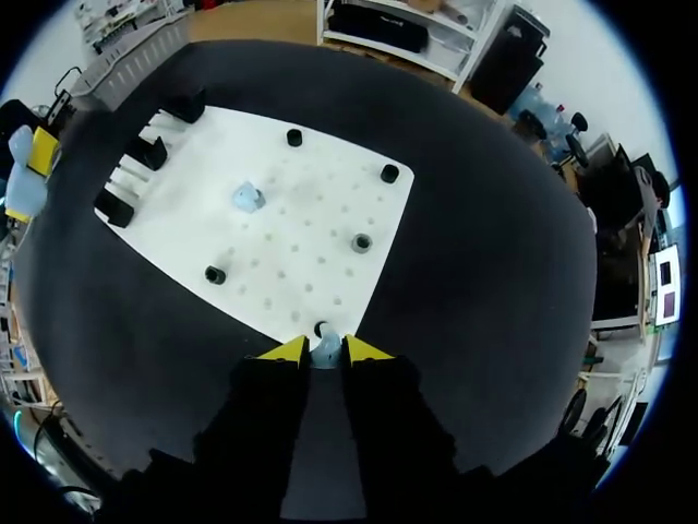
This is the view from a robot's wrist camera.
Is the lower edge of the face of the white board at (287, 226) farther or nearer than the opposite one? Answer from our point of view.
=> nearer
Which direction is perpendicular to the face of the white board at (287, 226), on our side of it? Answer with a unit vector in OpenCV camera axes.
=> (0.13, -0.18, -0.98)
